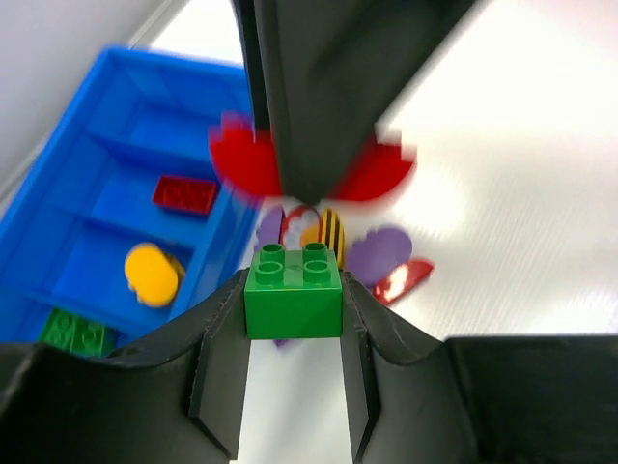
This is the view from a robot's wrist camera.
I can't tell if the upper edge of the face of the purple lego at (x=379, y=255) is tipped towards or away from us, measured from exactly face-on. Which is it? away from us
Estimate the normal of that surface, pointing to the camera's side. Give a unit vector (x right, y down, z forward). (-0.14, -0.32, -0.94)
